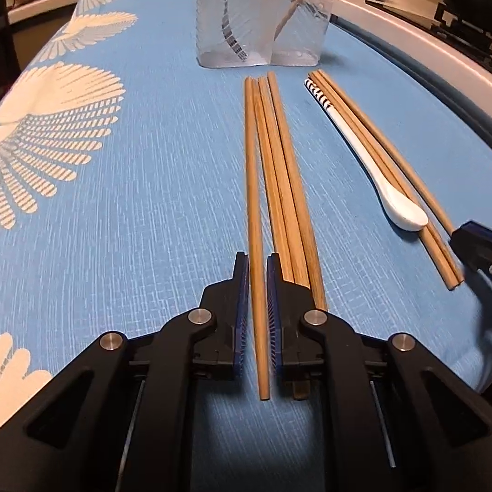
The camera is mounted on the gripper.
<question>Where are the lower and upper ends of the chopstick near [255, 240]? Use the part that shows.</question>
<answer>[264, 399] and [247, 78]</answer>
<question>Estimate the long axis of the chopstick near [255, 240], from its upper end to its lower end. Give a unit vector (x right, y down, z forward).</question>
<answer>[0.02, 0.84, -0.54]</answer>
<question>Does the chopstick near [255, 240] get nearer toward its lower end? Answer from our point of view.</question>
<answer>yes</answer>
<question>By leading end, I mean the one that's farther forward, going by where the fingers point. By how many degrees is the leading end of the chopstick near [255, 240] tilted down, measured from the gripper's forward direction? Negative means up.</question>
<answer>-31</answer>
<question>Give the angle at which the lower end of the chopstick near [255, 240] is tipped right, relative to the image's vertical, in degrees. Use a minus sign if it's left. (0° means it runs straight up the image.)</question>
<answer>3</answer>
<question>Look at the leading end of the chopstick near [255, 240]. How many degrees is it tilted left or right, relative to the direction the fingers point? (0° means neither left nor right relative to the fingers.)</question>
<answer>3 degrees left</answer>
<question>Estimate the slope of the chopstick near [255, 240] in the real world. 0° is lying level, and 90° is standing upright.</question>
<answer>1 degree</answer>
